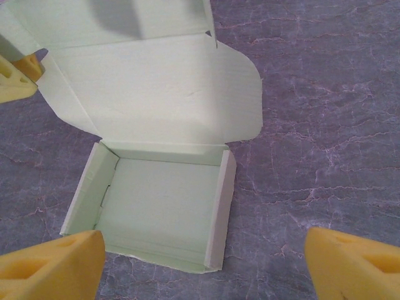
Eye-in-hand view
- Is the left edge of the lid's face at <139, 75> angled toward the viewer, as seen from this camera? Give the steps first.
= Normal (right, down, forward): (-0.29, 0.72, -0.63)
Result: no
